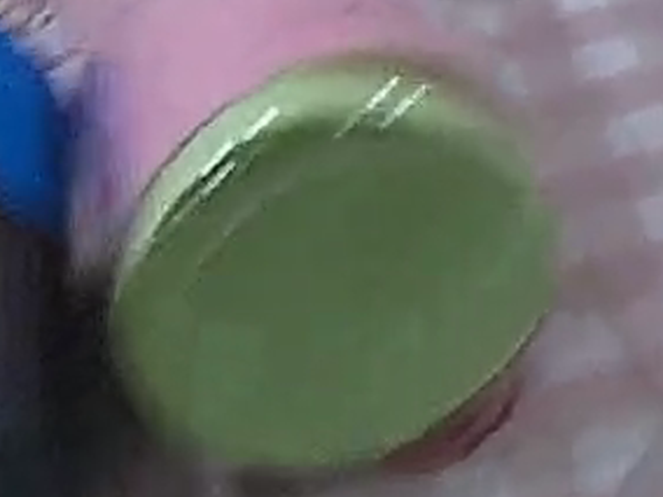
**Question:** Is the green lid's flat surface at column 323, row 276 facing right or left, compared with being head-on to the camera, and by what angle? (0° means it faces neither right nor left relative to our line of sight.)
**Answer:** 13 degrees right

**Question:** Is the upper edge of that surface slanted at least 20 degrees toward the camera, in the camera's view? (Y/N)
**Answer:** Y

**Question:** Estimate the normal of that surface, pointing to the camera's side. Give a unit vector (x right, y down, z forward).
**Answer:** x=0.19, y=0.55, z=-0.81

